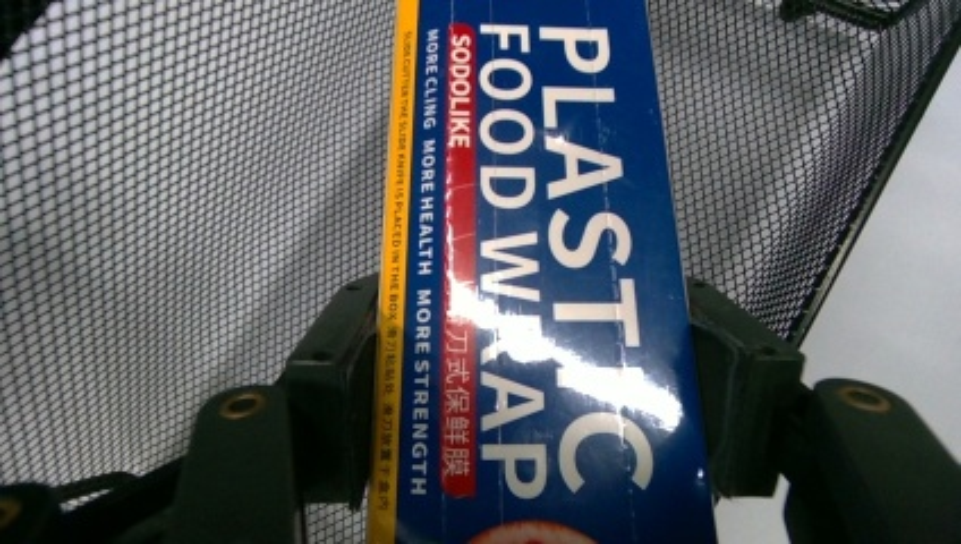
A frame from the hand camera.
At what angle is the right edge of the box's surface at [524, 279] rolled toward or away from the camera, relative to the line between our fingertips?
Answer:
Toward the camera by 2°
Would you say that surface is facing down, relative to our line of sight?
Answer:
No
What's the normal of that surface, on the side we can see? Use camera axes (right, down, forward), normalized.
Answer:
(-0.02, -0.29, -0.96)
